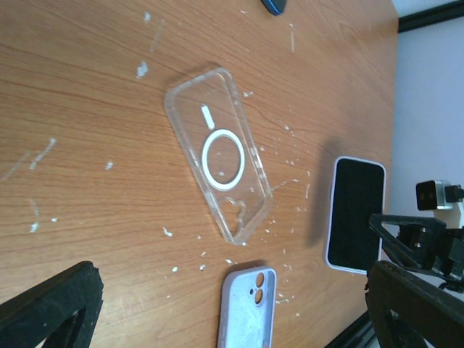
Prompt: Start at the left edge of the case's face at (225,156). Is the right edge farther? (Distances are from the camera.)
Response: yes

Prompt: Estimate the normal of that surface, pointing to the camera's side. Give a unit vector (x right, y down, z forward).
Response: [0.74, 0.03, -0.67]

